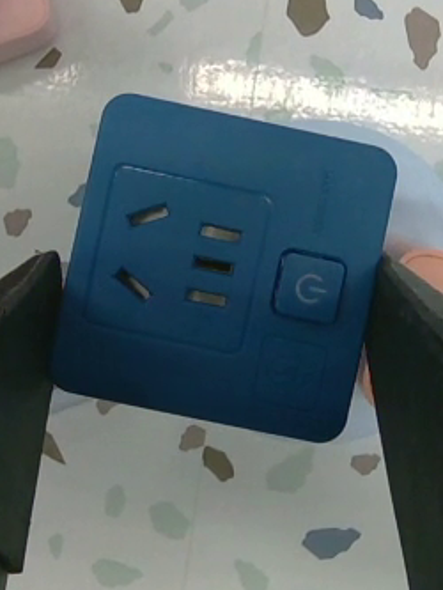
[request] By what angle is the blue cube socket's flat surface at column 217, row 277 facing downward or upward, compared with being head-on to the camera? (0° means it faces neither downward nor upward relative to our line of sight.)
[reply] Down by 7°
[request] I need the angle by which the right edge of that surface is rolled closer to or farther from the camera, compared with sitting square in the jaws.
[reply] Farther by 1°
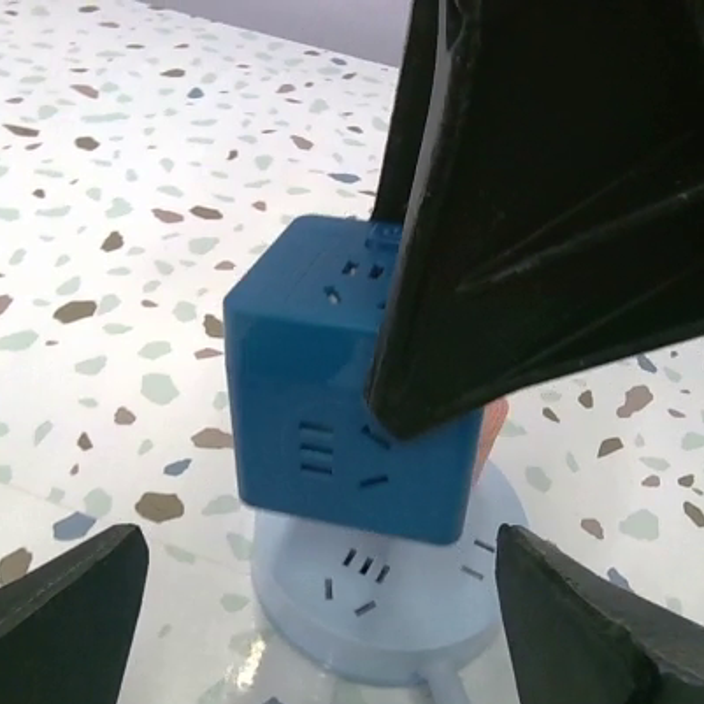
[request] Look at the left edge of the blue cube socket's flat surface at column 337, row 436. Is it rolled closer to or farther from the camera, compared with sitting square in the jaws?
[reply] Farther
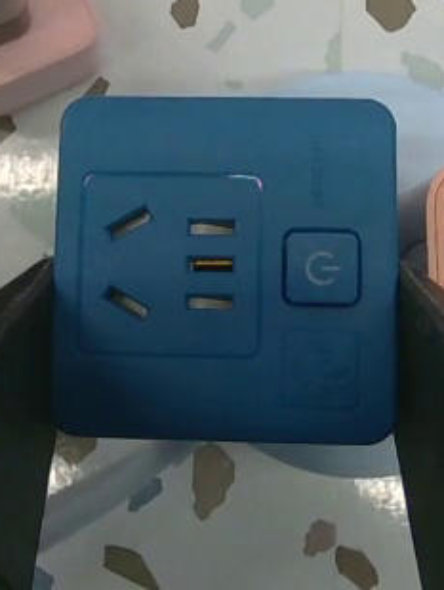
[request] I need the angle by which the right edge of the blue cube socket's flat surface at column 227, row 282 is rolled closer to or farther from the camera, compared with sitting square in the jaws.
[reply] Closer by 2°
